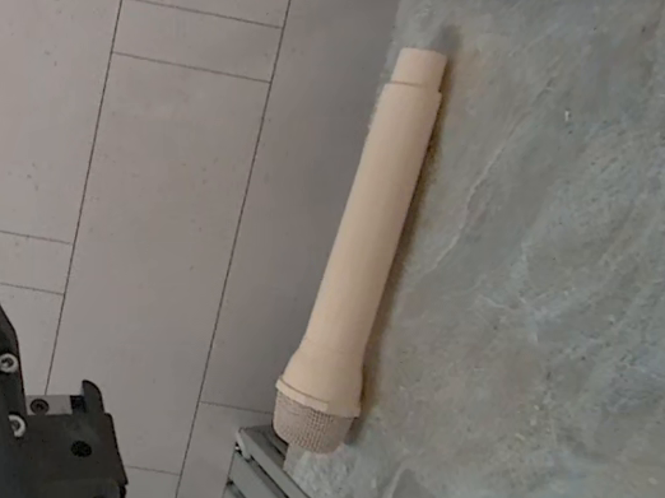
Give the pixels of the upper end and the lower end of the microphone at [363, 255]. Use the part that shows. [428, 47] and [302, 452]
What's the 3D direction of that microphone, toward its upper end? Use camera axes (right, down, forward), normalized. [0.28, -0.95, -0.10]
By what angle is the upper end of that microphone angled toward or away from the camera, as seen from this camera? 6° toward the camera
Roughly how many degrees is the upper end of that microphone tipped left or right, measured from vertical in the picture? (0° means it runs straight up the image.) 17° right
